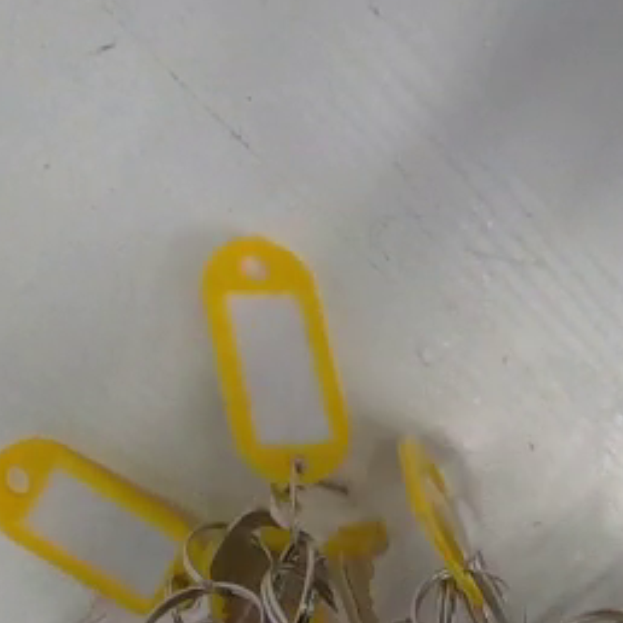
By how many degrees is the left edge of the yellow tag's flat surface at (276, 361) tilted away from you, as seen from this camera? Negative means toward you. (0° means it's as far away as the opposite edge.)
6
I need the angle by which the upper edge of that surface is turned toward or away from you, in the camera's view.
6 degrees toward me
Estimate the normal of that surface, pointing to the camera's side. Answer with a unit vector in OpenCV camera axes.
(-0.08, 0.05, -1.00)
